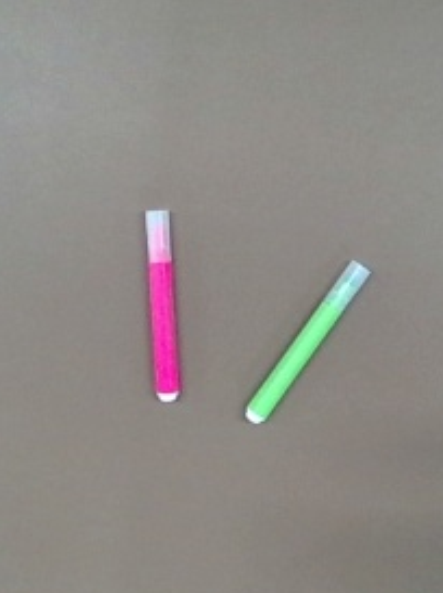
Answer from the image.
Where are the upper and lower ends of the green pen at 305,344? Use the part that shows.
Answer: 362,265 and 250,421
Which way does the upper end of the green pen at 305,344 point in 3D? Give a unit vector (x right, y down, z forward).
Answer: (0.57, -0.82, -0.07)
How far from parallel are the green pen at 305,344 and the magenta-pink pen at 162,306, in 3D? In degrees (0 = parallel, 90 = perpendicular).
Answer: 38 deg.
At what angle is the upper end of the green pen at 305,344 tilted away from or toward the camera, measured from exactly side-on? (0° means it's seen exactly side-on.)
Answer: Toward the camera by 4 deg.
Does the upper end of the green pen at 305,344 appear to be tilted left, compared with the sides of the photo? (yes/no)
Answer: No.
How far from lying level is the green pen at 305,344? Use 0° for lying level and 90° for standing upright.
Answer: 0 deg.
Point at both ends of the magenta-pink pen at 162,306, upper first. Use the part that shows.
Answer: 156,211 and 168,401
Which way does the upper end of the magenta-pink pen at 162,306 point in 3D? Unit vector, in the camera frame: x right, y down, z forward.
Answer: (-0.06, -1.00, -0.03)
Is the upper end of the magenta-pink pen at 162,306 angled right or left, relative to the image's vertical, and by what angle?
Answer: Left by 4 deg.
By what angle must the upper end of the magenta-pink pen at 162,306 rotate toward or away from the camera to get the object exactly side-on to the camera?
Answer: Turn it away from the camera by 2 deg.
